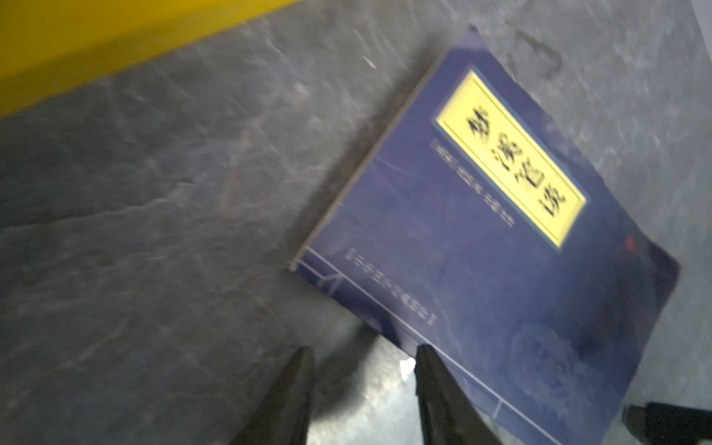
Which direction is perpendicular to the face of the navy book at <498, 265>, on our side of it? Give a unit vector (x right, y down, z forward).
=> [0.26, -0.04, -0.96]
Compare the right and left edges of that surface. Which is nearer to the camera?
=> the left edge
